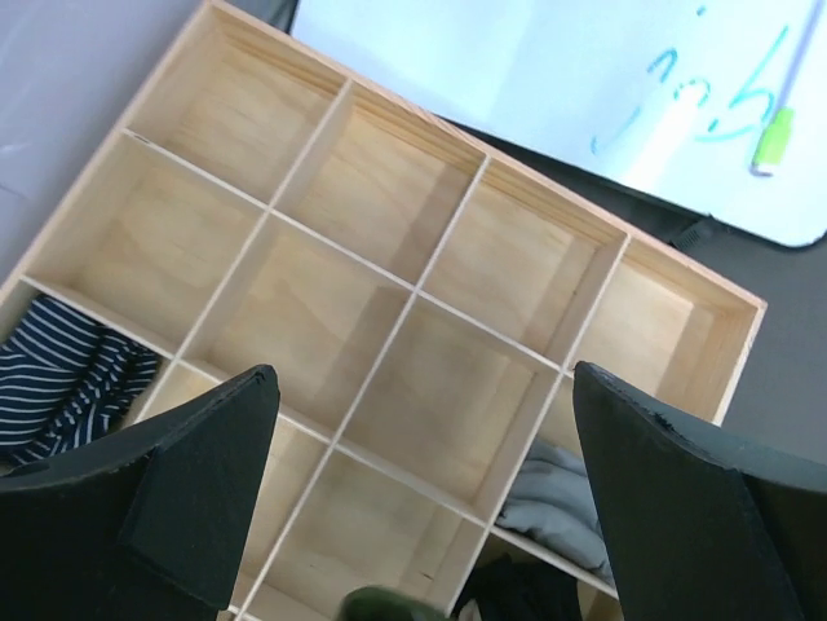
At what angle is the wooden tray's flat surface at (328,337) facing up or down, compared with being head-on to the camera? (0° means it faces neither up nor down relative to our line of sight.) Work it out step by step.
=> Normal (right, down, forward): [0.08, -0.14, -0.99]
Result: 5° up
